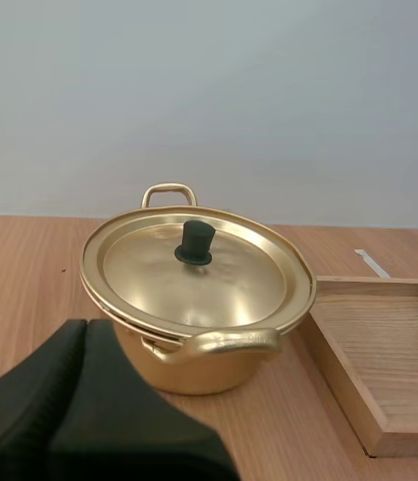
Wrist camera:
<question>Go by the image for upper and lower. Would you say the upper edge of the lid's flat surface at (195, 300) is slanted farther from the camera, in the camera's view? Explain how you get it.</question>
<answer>Normal (right, down, forward): [0.17, -0.85, -0.51]
Result: Yes</answer>
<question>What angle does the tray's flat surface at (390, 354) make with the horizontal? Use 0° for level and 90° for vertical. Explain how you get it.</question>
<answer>Normal (right, down, forward): [0.15, -0.86, -0.49]
Up: [0.15, -0.86, -0.49]
Result: 0 degrees</answer>
